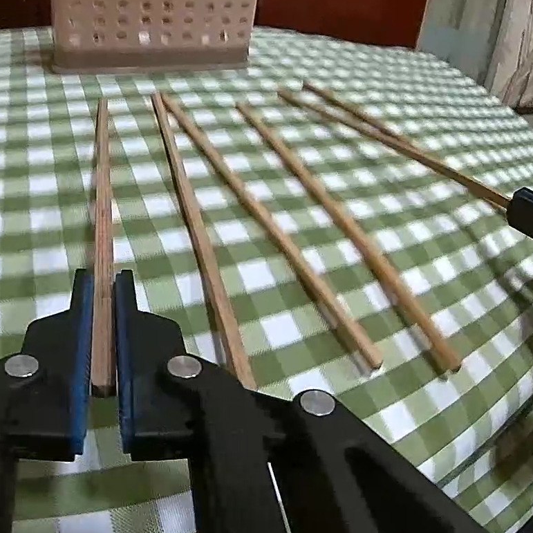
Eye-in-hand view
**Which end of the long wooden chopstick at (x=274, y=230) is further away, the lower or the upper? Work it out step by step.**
Ends: upper (x=161, y=97); lower (x=376, y=369)
Axis, lower to upper (right, down, forward): [-0.50, -0.69, 0.52]
Result: upper

